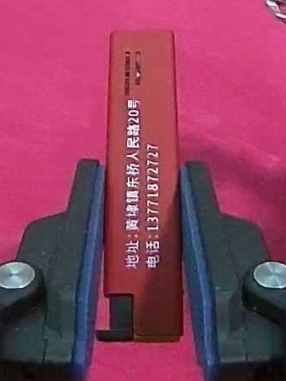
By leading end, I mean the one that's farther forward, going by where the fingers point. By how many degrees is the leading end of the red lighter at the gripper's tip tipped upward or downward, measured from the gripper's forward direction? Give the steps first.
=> Ends: upper (142,31); lower (140,341)
Axis, lower to upper (right, down, forward): (0.00, -0.95, 0.31)
Fingers: (-0.02, -0.50, 0.86)
Result: 42 deg up
